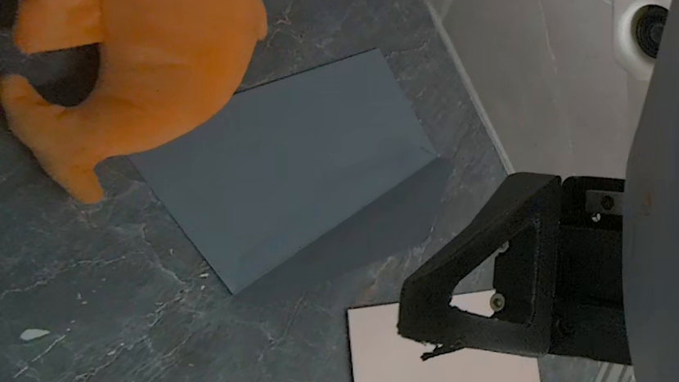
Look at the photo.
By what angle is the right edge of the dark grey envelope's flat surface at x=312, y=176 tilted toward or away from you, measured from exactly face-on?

away from me by 41°

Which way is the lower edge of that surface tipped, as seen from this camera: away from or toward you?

toward me

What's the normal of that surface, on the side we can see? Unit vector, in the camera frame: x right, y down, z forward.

(0.65, -0.25, -0.72)

